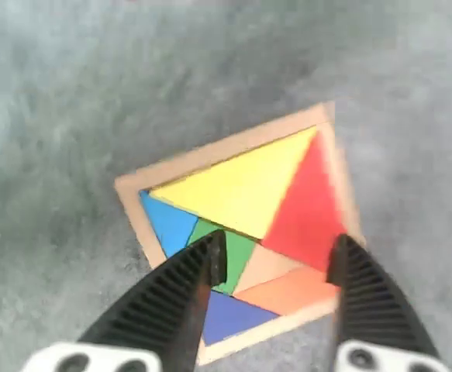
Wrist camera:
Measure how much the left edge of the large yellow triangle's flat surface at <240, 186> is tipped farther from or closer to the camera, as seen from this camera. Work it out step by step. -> Normal (right, down, forward): x=0.07, y=0.20, z=-0.98
Result: 7 degrees closer to the camera.
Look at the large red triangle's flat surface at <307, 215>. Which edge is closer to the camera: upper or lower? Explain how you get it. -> Normal (right, down, forward): x=0.06, y=0.21, z=-0.98
Result: The upper edge.
